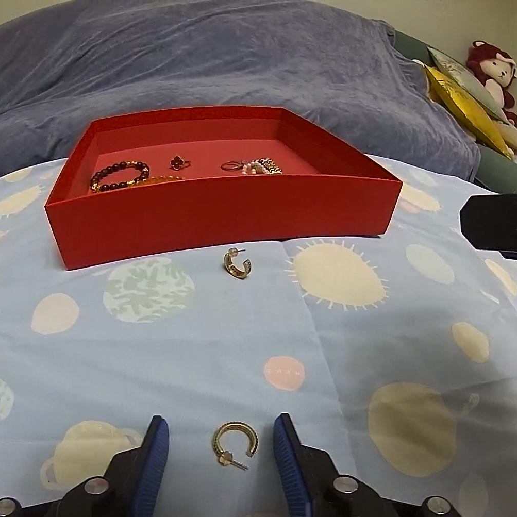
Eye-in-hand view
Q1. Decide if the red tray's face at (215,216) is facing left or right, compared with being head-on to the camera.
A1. Right

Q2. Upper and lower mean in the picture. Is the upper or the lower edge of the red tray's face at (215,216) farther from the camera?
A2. Lower

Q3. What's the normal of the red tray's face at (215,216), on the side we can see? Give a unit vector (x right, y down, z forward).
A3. x=0.31, y=0.61, z=-0.73

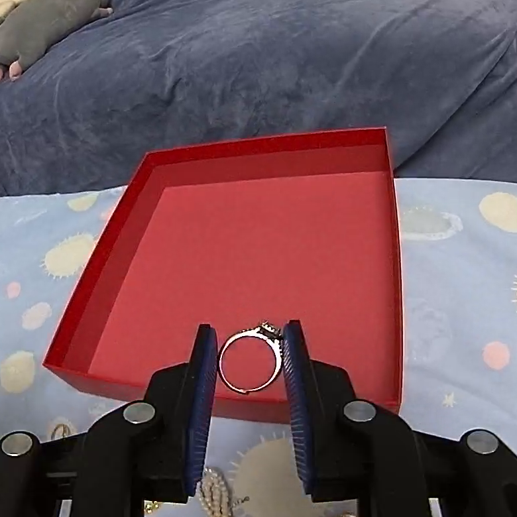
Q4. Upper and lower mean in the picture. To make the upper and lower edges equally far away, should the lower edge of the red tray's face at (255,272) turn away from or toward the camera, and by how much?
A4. Turn it 37° away from the camera

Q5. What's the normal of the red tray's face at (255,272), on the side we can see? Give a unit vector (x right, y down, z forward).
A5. x=-0.24, y=-0.61, z=-0.76

